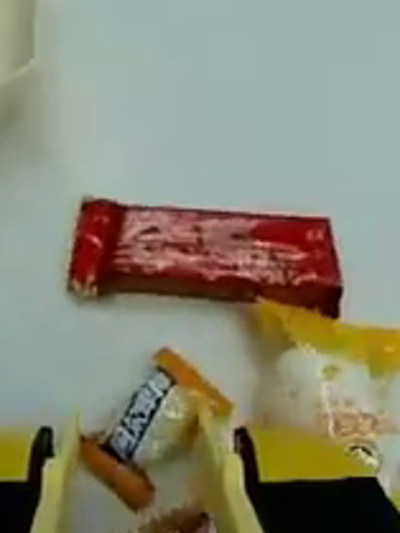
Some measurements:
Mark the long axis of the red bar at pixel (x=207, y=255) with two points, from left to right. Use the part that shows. (x=71, y=246) and (x=342, y=261)
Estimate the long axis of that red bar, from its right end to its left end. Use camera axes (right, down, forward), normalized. x=-1.00, y=-0.06, z=0.04
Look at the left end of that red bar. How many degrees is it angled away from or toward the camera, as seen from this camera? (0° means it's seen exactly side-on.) 2° away
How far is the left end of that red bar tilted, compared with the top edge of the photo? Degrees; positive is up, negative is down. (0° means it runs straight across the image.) 3
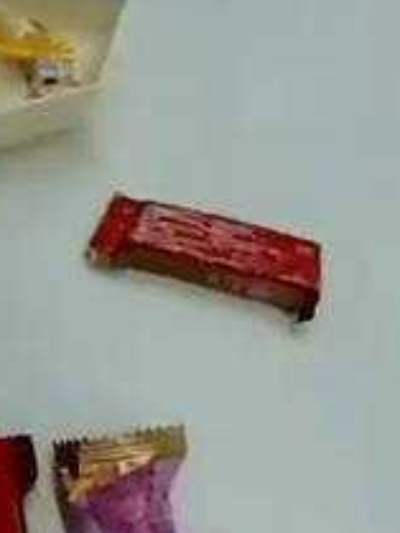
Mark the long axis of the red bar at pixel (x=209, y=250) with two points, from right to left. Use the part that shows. (x=323, y=282) and (x=93, y=223)
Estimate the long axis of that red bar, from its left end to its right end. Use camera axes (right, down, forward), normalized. x=0.96, y=0.25, z=-0.14
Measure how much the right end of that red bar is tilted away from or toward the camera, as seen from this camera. 8° toward
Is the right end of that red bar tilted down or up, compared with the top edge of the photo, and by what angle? 14° down
